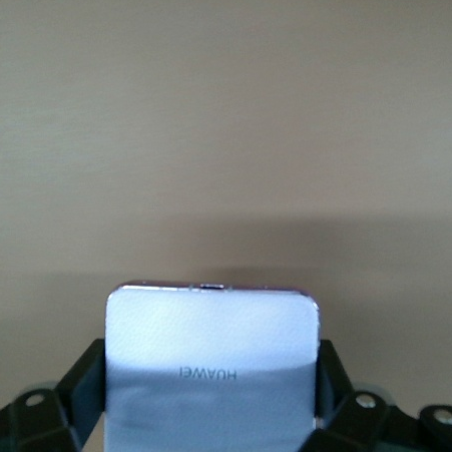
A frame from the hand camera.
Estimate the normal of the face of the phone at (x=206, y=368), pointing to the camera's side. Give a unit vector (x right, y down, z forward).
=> (-0.08, 0.06, -1.00)
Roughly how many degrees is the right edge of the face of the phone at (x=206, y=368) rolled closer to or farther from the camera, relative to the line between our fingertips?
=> 2° closer
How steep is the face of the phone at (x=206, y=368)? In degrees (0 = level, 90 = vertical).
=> 7°
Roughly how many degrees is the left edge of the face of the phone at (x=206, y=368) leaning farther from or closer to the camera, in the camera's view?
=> 7° farther
